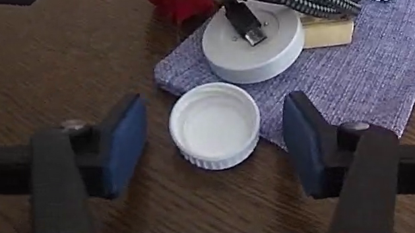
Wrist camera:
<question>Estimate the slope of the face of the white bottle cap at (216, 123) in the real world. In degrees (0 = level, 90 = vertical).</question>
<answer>45 deg</answer>
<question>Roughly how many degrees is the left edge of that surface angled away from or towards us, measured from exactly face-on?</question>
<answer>away by 2 deg</answer>
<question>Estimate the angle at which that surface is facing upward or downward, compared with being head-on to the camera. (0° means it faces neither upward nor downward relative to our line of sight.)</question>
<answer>down by 2 deg</answer>
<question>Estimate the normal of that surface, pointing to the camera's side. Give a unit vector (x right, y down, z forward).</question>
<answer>(-0.05, 0.03, -1.00)</answer>
